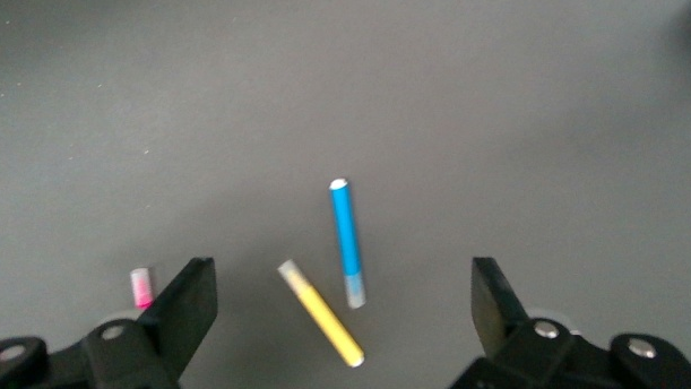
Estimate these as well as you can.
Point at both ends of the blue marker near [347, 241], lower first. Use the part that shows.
[357, 307] and [338, 178]
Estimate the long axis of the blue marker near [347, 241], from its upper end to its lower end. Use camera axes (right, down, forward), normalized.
[0.14, 0.94, 0.31]
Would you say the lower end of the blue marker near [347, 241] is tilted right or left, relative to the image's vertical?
Right
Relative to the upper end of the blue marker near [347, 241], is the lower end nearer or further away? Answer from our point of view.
Further away
